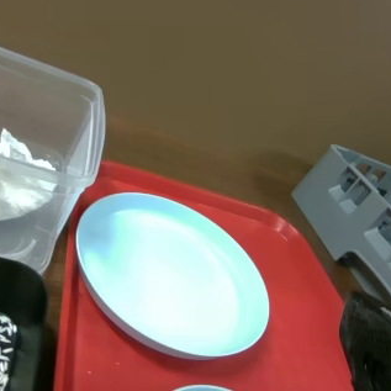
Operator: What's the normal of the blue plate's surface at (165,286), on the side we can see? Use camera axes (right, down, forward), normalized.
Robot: [0.43, -0.77, -0.47]
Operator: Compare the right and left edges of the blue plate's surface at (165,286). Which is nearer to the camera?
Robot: left
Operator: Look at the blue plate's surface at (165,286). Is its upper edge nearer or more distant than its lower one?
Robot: more distant
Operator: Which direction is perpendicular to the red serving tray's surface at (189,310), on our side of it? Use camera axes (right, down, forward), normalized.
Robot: [0.45, -0.76, -0.46]
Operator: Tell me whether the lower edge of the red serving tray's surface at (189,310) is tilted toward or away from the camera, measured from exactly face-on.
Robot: toward
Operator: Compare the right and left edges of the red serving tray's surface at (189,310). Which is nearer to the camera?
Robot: left
